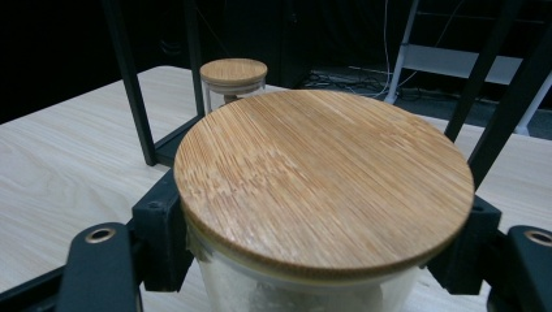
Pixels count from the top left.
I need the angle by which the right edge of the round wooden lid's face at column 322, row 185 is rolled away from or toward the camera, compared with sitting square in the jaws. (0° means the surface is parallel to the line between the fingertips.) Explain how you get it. Normal (right, down, forward): [0.00, -0.79, -0.61]
Line between the fingertips: [1.00, 0.01, 0.01]
Result: 1° toward.
